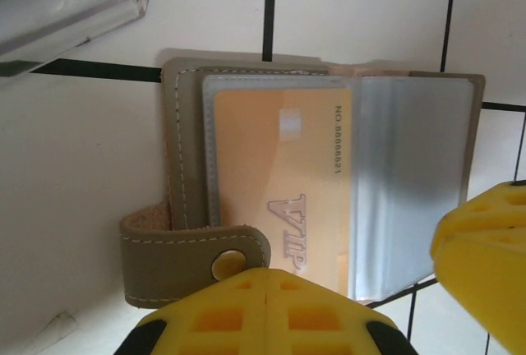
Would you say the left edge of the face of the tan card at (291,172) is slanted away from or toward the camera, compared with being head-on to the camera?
toward

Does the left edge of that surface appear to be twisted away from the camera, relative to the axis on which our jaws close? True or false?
false

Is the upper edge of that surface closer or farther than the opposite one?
closer

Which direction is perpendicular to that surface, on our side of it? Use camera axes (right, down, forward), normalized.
(0.51, 0.17, -0.85)

